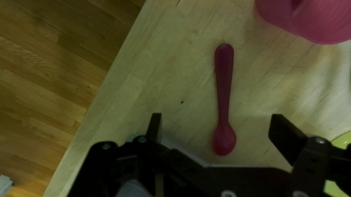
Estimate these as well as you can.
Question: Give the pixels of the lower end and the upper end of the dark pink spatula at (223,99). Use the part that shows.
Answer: (224,155) and (223,44)

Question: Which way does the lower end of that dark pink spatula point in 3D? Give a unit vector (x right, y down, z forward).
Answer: [0.10, 0.92, 0.39]

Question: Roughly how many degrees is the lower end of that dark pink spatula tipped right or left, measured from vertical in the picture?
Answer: 0°

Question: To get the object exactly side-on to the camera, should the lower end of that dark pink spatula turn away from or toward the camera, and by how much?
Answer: turn it toward the camera by 26°

